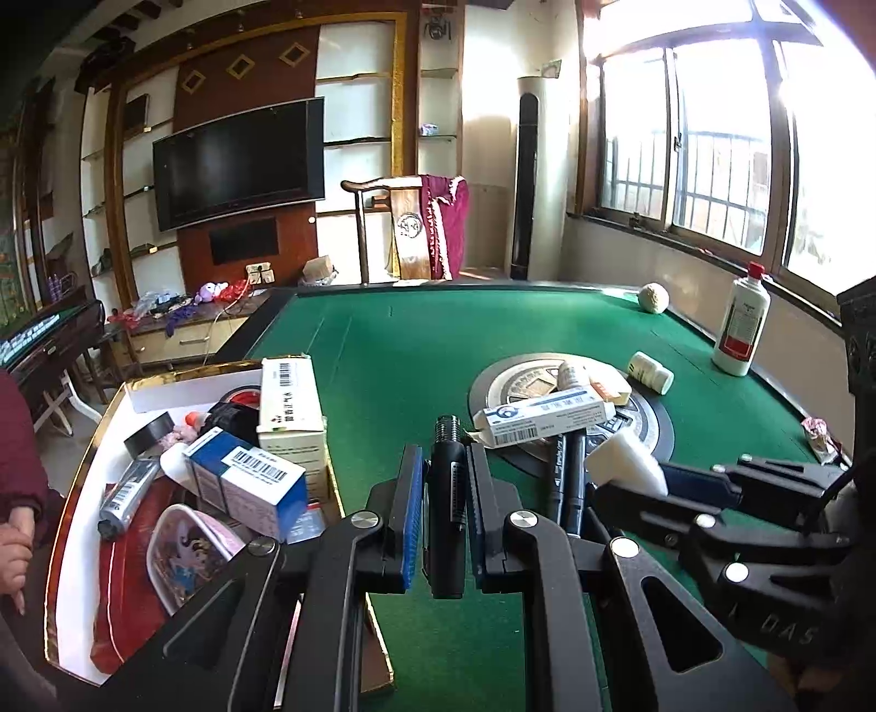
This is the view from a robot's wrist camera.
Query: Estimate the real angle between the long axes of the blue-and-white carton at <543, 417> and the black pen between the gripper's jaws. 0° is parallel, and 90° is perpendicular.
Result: 78 deg
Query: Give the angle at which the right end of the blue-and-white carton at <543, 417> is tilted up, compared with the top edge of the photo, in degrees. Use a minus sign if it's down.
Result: 14
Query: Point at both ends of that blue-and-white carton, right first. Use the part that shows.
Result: <613, 399> and <472, 433>
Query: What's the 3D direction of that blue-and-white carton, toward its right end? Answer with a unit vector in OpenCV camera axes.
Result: (0.98, -0.19, 0.03)
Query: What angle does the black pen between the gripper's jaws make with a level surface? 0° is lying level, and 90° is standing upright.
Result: 27 deg
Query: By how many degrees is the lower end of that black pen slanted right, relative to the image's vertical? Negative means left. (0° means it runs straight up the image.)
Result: -1
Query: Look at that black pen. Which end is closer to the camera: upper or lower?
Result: The lower end
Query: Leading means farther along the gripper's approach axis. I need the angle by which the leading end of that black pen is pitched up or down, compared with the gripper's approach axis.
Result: Up by 44 deg
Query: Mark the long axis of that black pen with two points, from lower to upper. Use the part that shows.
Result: <444, 599> and <448, 415>
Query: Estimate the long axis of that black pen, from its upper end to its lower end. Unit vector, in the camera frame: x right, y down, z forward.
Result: (-0.03, 0.83, -0.56)
